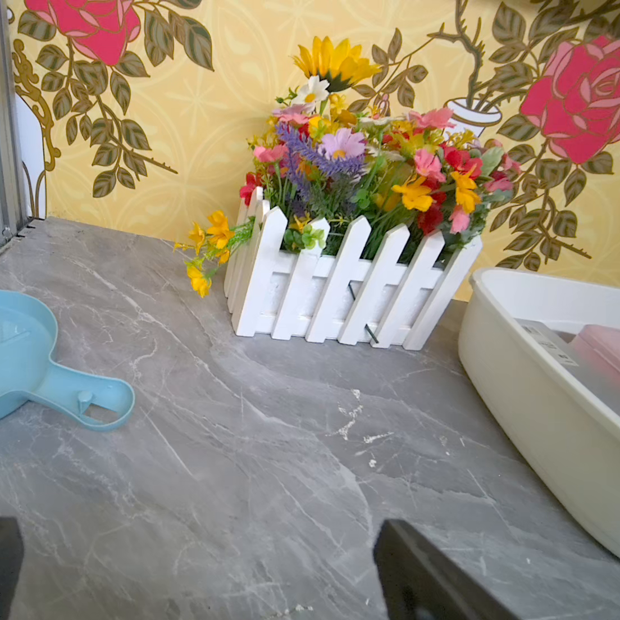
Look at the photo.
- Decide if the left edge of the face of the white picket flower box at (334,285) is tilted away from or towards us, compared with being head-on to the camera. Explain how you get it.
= Normal (right, down, forward): (0.31, 0.60, -0.73)
Result: towards us
